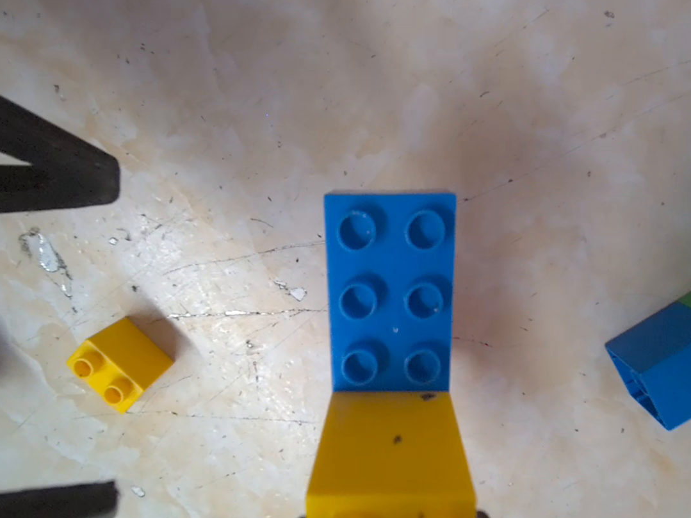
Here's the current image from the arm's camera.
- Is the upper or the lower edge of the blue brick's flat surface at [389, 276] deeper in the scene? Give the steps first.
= Normal (right, down, forward): [-0.10, 0.19, -0.98]
Result: lower
